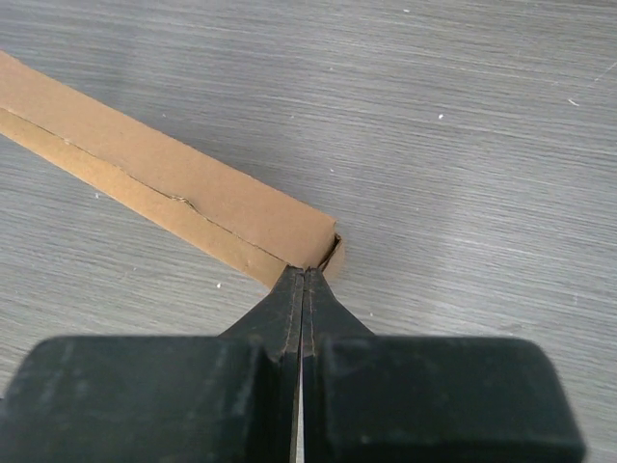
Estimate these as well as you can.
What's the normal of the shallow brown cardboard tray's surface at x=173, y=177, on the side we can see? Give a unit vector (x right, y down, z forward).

[0.09, -0.50, -0.86]

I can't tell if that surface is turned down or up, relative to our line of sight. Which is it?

up

